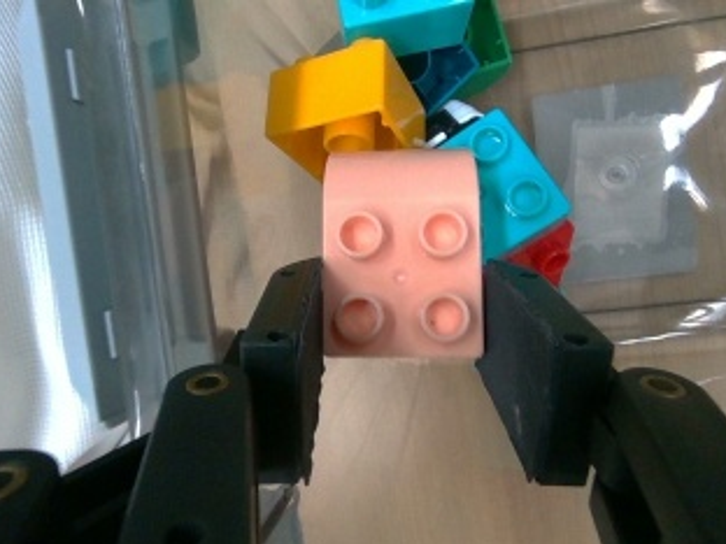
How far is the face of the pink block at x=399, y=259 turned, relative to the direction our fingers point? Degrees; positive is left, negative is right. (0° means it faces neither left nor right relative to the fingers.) 5
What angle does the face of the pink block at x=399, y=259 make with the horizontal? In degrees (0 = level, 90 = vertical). 6°
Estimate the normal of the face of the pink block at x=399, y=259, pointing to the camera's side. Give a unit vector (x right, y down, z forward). [-0.06, 0.02, -1.00]
